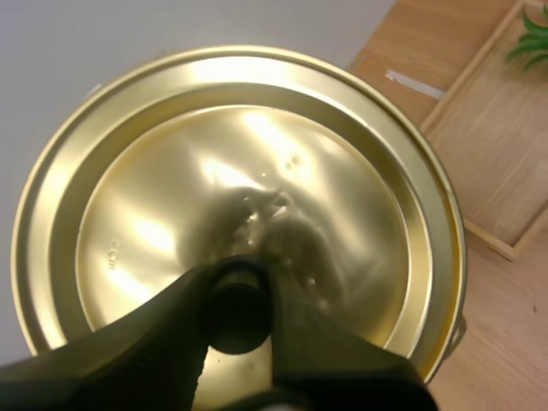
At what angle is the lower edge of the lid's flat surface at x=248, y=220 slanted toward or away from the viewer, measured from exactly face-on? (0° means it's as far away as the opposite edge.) 7° away.
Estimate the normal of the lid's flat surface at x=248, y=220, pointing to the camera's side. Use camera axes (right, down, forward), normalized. (-0.01, 0.08, -1.00)
